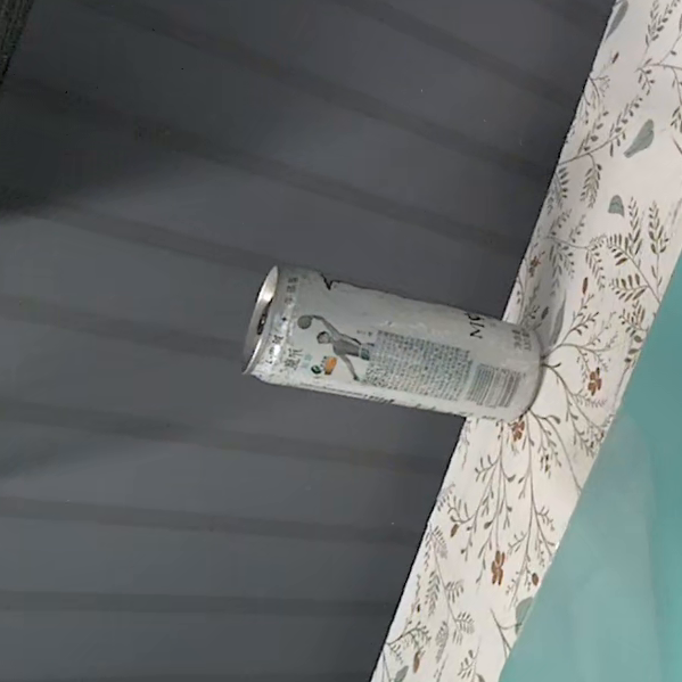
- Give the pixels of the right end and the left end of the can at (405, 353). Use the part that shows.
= (539, 381) and (250, 320)
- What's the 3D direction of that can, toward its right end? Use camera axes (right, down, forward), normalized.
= [0.95, 0.24, 0.19]
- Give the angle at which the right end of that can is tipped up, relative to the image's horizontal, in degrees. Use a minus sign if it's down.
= -12
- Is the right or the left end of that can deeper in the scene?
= Right.
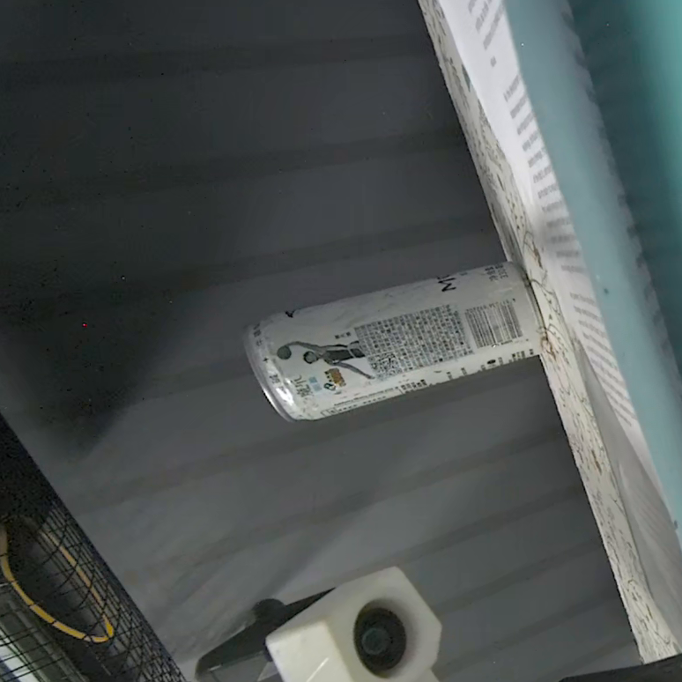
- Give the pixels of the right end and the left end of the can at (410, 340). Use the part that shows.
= (535, 303) and (260, 385)
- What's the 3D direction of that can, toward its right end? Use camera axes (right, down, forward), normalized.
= [0.92, -0.36, -0.12]
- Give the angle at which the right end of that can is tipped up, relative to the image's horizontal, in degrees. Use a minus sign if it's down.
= 17
